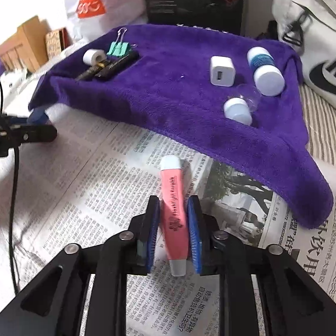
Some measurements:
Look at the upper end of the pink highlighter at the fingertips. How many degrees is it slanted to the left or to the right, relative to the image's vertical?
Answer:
To the left by 4 degrees
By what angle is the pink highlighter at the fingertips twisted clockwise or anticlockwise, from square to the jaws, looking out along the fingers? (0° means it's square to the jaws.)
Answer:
Anticlockwise by 5 degrees
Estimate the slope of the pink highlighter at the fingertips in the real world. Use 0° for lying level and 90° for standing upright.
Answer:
6 degrees
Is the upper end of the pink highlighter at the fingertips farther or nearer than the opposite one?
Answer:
Farther
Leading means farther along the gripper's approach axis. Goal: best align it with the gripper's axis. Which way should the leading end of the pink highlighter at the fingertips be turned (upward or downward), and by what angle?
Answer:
Turn it downward by 47 degrees
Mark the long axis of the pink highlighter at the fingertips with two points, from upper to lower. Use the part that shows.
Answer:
(170,155) and (178,276)
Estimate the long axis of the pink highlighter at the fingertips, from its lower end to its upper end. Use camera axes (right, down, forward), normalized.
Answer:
x=-0.05, y=-0.91, z=0.41
